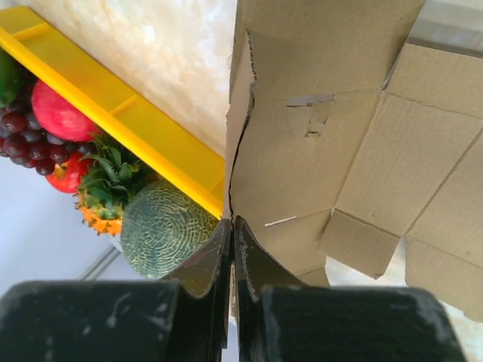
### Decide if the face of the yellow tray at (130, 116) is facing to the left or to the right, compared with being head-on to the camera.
To the right.

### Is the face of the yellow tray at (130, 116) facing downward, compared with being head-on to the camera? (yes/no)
No.

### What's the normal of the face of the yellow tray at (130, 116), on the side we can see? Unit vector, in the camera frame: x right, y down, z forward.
(0.44, -0.59, -0.68)

